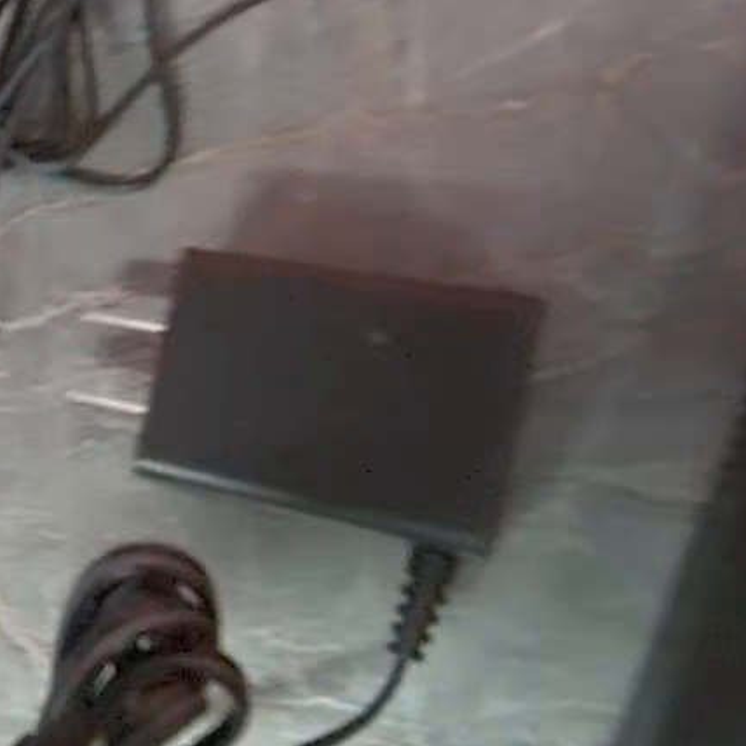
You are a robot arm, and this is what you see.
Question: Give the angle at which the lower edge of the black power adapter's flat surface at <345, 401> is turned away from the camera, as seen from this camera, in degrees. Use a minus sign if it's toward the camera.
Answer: -7

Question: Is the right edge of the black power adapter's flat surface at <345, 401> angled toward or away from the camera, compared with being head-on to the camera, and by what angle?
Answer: toward the camera by 6°

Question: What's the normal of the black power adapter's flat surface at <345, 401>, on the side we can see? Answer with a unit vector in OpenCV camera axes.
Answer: [-0.08, -0.14, -0.99]

